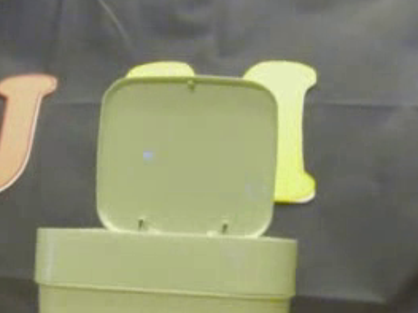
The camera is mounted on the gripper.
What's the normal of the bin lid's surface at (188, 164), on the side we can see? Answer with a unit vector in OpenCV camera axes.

[-0.04, -0.09, -1.00]

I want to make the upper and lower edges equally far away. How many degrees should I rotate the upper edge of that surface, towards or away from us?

Turn it 4° towards us.

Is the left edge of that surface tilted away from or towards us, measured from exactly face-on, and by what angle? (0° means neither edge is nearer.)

5° away.

